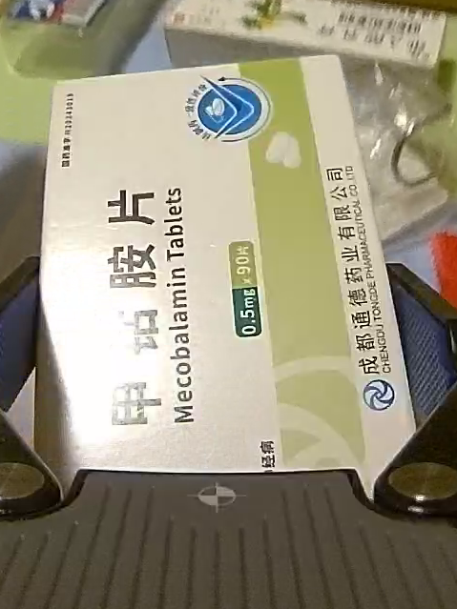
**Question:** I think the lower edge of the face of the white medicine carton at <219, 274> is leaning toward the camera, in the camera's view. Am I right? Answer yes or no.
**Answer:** yes

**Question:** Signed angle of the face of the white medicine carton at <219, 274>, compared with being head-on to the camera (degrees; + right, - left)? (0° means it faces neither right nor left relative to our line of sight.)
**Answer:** -5

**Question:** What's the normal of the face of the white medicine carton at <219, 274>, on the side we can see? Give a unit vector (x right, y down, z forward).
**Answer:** x=-0.06, y=-0.36, z=-0.93

